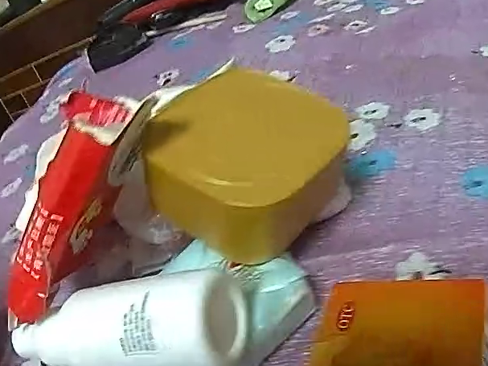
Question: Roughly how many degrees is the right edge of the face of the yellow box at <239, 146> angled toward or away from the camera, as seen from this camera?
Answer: 1 degree away

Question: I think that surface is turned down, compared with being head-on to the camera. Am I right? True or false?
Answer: false

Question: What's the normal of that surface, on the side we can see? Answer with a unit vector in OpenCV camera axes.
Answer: (0.02, -0.59, -0.80)

